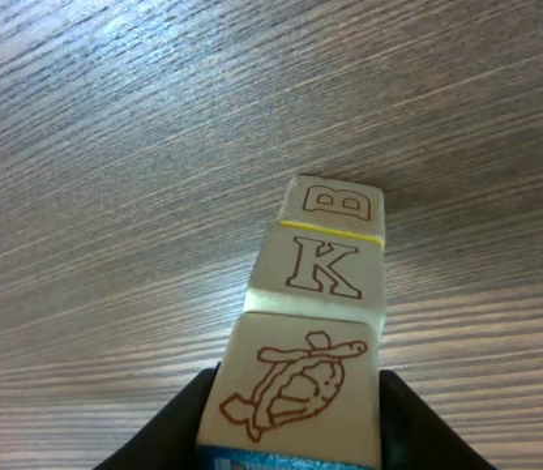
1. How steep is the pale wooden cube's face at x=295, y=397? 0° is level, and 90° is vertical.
84 deg
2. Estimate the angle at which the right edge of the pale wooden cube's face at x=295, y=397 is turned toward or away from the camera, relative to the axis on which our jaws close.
Away by 4 deg
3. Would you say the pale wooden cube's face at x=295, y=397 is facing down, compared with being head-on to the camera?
No
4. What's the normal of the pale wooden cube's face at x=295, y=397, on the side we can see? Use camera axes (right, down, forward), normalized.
x=0.03, y=-0.77, z=-0.64
